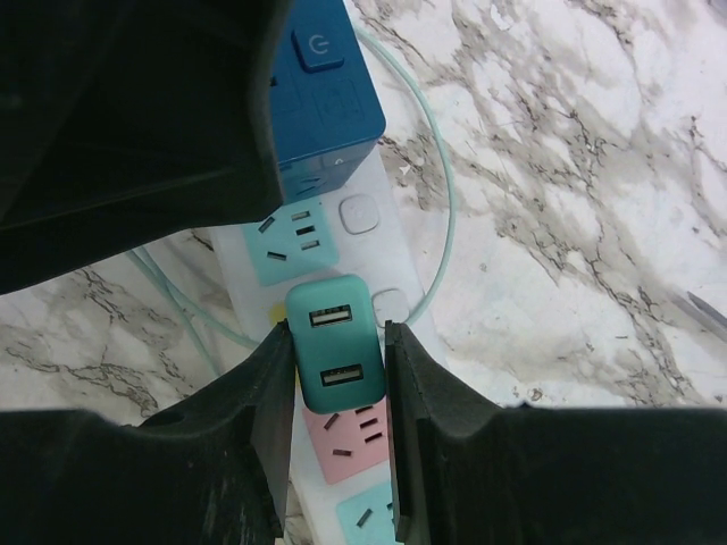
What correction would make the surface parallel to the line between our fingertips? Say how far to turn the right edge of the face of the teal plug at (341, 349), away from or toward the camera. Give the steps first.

Normal (right, down, forward): (0.05, -0.05, -1.00)
Line between the fingertips: (1.00, -0.02, -0.02)
Result: turn it 4° toward the camera

